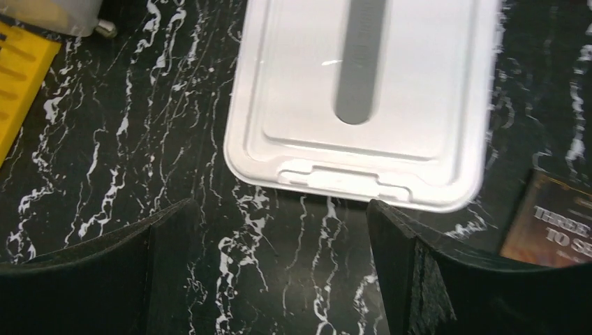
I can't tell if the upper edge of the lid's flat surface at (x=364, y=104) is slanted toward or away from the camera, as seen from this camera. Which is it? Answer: away
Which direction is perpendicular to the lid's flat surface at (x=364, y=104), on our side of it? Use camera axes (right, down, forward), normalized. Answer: x=-0.14, y=-0.09, z=-0.99
